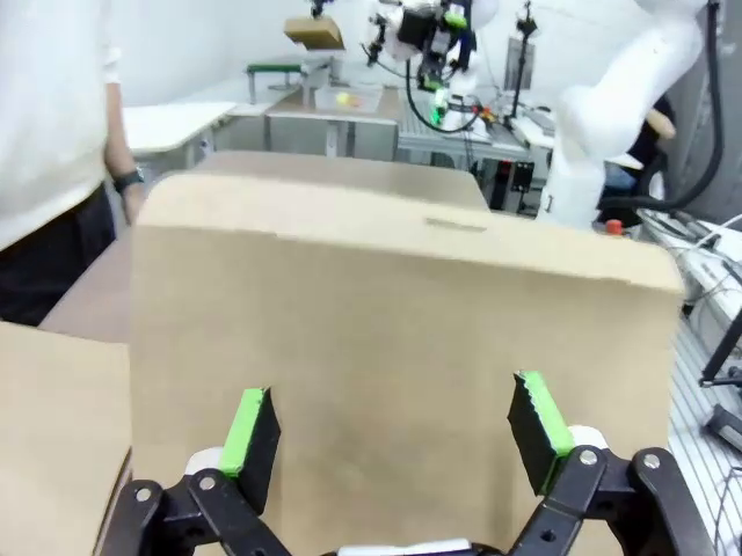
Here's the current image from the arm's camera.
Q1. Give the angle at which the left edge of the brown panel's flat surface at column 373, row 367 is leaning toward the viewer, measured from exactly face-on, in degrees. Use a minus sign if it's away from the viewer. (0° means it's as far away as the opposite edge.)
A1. 5

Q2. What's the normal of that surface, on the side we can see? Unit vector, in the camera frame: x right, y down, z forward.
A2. (0.07, 0.07, -1.00)

